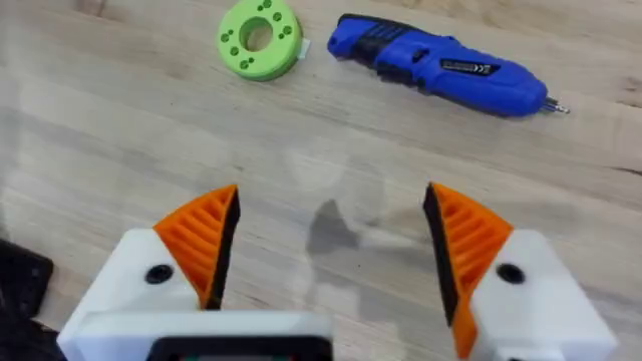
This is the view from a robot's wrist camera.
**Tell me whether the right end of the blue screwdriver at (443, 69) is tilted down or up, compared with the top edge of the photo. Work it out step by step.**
Ends: right (567, 115); left (332, 27)
Result: Down.

